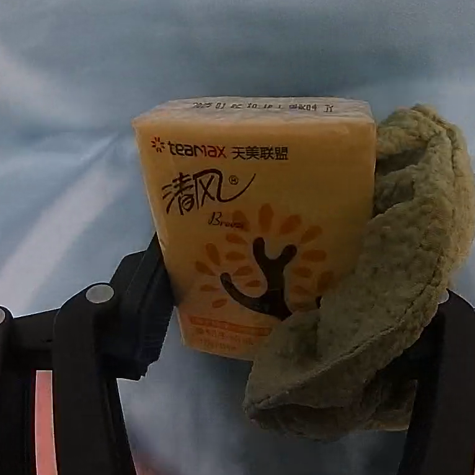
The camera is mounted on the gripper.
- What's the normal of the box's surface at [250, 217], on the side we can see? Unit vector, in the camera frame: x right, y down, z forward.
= [-0.26, 0.50, -0.82]
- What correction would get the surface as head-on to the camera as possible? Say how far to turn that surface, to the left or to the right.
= turn it right by 15°
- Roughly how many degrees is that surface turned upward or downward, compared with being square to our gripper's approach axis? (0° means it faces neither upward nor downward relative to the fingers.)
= up by 1°
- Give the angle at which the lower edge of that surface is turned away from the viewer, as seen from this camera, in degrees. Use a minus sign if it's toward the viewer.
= 28
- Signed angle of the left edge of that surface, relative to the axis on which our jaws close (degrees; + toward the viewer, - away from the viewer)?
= -11
